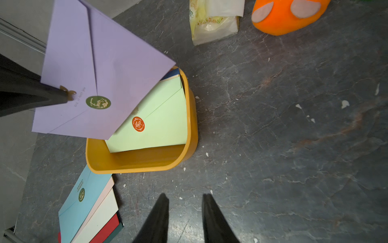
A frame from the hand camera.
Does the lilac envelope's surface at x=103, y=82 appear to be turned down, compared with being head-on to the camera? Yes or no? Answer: yes
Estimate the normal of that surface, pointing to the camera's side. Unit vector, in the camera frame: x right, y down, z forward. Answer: x=0.31, y=0.83, z=-0.46
